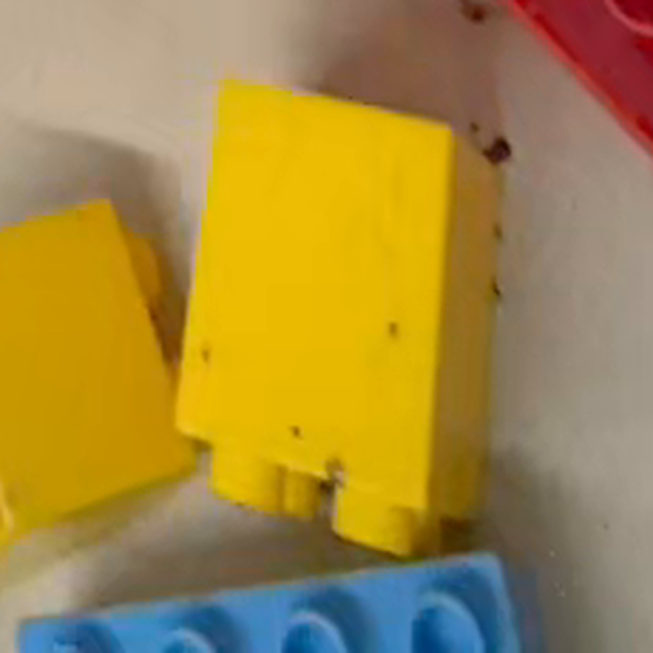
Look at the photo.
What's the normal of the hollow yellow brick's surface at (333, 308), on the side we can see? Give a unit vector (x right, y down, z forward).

[-0.27, -0.09, -0.96]

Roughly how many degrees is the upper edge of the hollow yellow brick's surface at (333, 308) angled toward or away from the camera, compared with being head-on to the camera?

away by 6 degrees

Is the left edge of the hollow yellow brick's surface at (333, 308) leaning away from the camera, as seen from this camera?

yes

